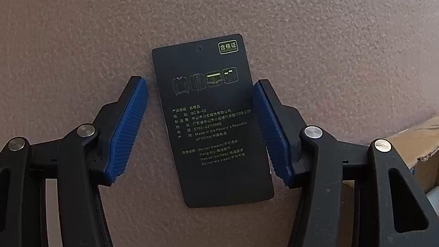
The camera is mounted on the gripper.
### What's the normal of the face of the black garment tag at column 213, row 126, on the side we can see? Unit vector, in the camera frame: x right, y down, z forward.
(0.16, 0.17, -0.97)

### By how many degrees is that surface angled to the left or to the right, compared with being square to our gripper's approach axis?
4 deg to the right

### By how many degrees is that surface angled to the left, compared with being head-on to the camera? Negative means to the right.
-8

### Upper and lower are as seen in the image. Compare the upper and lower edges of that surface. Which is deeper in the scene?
the lower edge

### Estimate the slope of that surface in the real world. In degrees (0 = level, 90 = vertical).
1 deg

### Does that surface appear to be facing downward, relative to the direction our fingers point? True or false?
false

